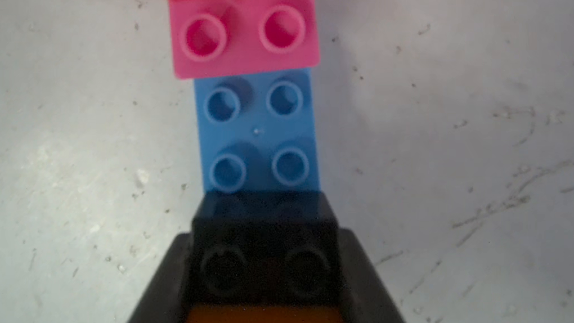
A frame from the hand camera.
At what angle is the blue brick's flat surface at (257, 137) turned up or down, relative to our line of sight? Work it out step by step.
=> Normal (right, down, forward): x=0.04, y=0.25, z=-0.97
Result: 12 degrees down
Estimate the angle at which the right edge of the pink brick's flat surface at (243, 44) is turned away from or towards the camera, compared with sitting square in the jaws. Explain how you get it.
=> Normal (right, down, forward): x=0.03, y=0.31, z=-0.95
Line between the fingertips: x=1.00, y=0.00, z=0.07
Result: 2 degrees towards
